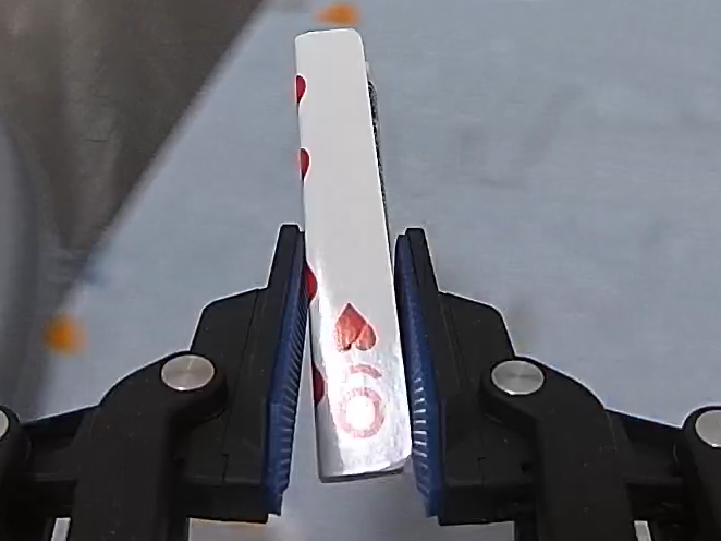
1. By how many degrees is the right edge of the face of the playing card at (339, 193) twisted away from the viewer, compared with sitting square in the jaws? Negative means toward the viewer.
-3
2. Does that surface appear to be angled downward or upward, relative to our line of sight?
Up
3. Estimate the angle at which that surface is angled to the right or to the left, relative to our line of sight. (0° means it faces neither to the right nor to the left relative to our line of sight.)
Left by 4 degrees
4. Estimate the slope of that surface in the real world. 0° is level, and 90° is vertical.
10 degrees
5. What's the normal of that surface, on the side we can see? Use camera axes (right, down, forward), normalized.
x=-0.04, y=-0.37, z=-0.93
